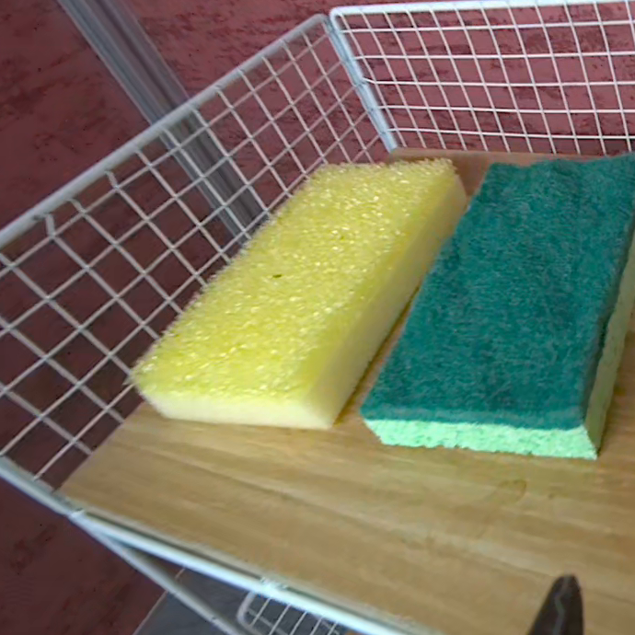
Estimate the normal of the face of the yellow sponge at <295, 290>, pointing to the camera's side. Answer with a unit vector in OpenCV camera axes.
x=-0.48, y=-0.68, z=-0.55
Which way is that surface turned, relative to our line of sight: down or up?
up
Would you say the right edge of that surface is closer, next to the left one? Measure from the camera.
yep
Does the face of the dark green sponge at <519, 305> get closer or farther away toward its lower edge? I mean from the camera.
closer
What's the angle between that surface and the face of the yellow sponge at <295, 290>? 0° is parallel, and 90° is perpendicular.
1°
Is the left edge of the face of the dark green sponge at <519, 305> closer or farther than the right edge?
farther
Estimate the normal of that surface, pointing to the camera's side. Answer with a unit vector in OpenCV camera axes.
x=-0.49, y=-0.68, z=-0.54
